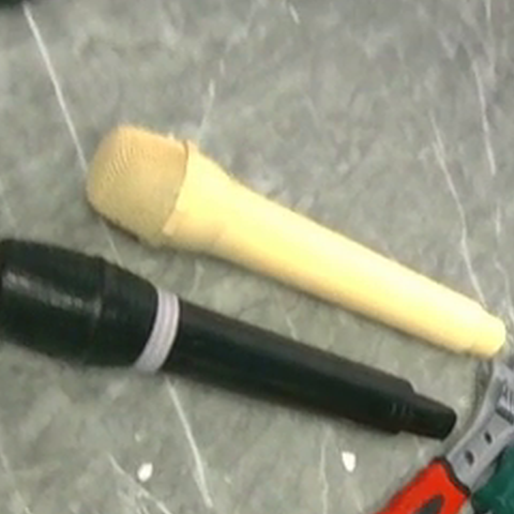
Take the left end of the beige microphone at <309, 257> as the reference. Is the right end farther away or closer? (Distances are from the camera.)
farther away

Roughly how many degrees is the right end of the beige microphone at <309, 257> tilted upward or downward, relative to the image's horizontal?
downward by 24°

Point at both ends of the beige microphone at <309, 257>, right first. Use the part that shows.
<504, 343> and <92, 161>

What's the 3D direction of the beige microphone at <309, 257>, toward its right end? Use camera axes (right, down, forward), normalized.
x=0.84, y=0.34, z=0.43

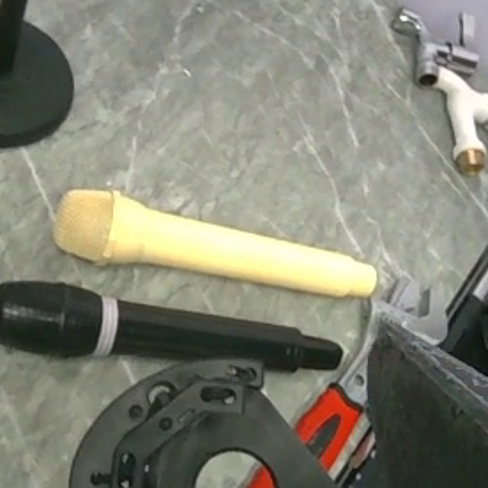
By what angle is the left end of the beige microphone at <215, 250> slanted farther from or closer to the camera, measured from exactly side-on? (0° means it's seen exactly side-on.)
closer to the camera by 26°

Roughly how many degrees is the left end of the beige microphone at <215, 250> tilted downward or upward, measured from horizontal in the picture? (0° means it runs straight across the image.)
upward by 12°

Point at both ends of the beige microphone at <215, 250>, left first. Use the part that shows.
<56, 216> and <376, 284>

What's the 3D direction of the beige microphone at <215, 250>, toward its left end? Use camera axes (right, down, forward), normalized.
x=-0.87, y=-0.19, z=-0.45

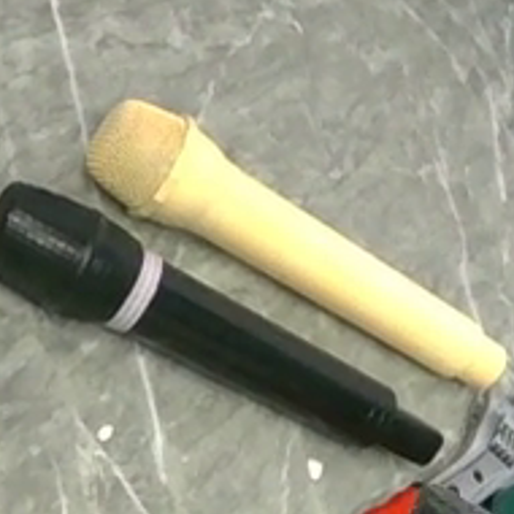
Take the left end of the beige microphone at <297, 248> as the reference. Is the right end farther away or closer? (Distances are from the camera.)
farther away

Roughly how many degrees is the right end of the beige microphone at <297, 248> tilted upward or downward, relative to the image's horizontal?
downward by 32°

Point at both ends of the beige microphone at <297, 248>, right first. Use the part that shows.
<499, 377> and <100, 124>

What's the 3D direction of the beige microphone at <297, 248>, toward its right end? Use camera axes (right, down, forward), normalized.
x=0.77, y=0.48, z=0.42

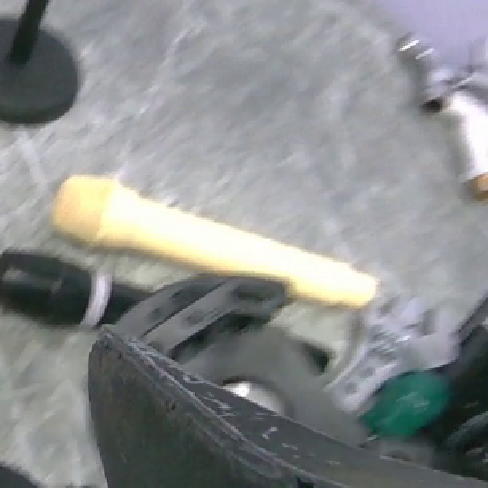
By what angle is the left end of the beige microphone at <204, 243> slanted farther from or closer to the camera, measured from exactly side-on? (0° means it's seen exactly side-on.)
closer to the camera by 27°

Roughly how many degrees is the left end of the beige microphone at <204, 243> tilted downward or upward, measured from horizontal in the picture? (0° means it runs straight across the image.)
upward by 16°

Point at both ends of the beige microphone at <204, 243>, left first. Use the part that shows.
<55, 200> and <377, 292>

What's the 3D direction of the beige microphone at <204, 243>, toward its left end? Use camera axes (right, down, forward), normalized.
x=-0.84, y=-0.27, z=-0.48

